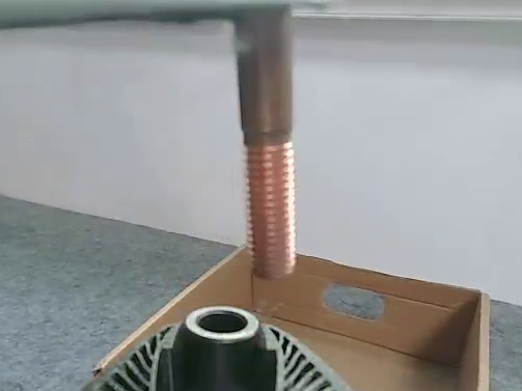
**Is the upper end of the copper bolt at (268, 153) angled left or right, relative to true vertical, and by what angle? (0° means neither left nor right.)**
5° left

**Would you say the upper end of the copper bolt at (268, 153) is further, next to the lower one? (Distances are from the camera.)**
No

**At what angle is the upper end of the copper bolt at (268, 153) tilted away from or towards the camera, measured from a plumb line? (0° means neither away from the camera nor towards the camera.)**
4° away

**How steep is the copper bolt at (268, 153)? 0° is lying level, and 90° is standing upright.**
84°

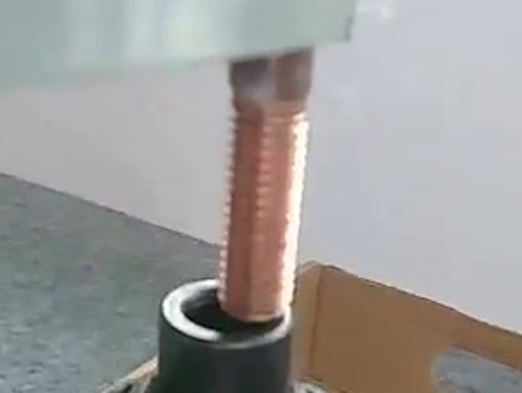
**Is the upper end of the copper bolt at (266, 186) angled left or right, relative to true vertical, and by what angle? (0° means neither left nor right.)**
2° left

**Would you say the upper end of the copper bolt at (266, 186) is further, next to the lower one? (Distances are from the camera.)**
No

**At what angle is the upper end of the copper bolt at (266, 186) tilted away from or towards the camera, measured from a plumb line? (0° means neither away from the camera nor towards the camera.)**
7° towards

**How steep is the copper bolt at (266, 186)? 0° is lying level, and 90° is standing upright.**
83°

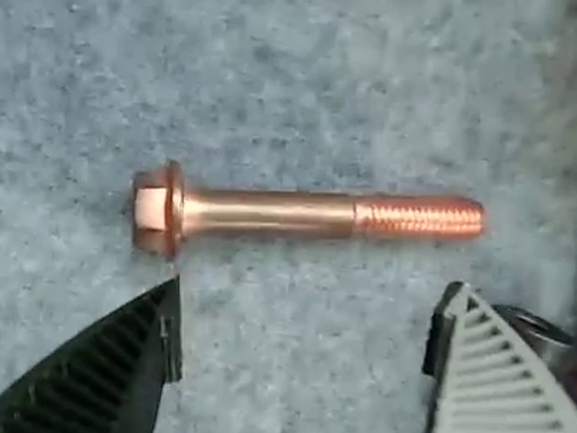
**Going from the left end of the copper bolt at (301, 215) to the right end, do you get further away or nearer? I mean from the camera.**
Further away

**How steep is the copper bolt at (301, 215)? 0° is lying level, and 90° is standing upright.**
2°

